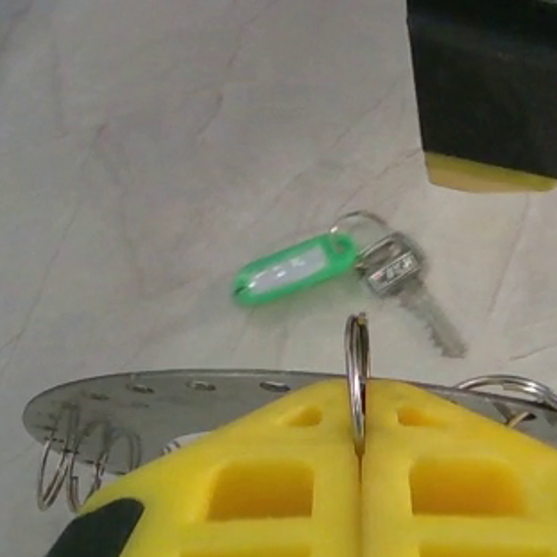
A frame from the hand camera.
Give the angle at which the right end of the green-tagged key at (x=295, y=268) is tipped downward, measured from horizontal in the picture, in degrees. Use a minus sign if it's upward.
-22

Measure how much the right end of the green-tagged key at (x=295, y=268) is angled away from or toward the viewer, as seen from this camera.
0°.

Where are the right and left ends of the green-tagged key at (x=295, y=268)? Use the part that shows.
(x=356, y=244) and (x=233, y=293)

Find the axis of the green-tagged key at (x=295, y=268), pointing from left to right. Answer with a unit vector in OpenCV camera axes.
[0.93, -0.36, -0.03]

